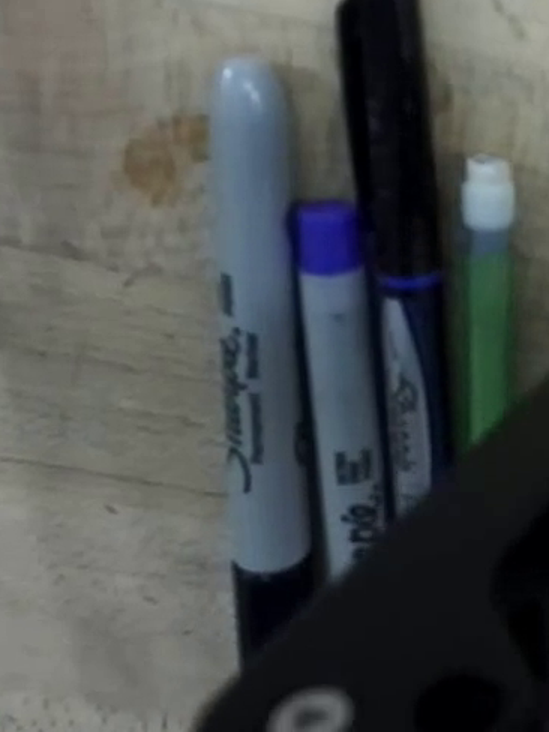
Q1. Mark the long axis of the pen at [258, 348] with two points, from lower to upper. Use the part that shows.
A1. [280, 651] and [238, 59]

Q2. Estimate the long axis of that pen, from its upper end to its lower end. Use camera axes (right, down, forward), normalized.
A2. x=0.08, y=0.90, z=0.42

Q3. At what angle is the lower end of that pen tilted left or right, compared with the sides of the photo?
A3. right by 4 deg

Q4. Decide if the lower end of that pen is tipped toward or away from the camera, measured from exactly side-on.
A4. away from the camera

